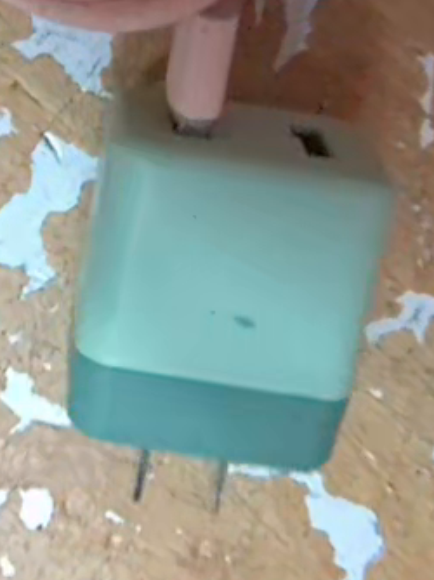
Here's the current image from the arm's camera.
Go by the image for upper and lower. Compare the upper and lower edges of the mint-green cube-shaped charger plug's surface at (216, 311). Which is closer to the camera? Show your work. Normal (right, down, forward): [0.13, 0.34, -0.93]
Result: Upper
